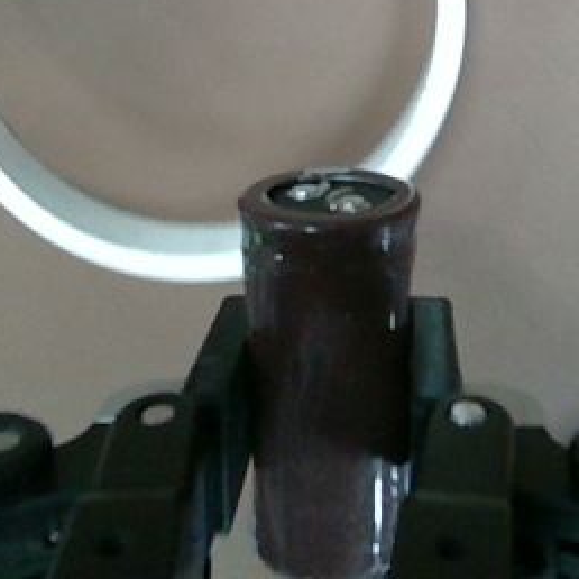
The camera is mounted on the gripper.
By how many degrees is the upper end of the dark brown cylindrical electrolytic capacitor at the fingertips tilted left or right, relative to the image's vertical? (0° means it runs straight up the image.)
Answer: Right by 1°.
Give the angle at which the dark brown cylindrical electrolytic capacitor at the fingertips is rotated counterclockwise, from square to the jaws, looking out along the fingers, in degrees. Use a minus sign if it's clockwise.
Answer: -2
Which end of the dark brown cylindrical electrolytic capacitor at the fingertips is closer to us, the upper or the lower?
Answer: Upper.
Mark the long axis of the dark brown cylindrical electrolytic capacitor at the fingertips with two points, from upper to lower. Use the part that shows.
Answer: (332, 169) and (328, 578)
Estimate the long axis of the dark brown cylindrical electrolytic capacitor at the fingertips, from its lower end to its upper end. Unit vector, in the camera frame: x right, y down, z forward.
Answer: (-0.01, -0.91, -0.41)
